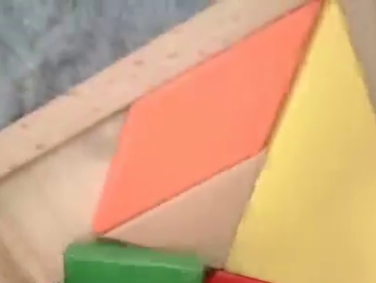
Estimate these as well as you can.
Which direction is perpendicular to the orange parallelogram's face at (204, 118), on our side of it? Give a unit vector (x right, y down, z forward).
(0.18, 0.15, -0.97)

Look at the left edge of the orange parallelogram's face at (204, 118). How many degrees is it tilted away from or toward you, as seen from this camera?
Toward by 13 degrees.

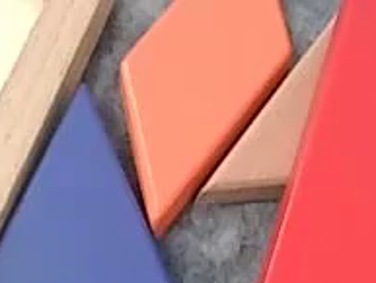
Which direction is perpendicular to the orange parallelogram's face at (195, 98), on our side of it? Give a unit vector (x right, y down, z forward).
(0.06, -0.56, -0.83)

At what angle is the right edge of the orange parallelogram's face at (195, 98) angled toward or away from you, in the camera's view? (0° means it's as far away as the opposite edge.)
Away by 5 degrees.

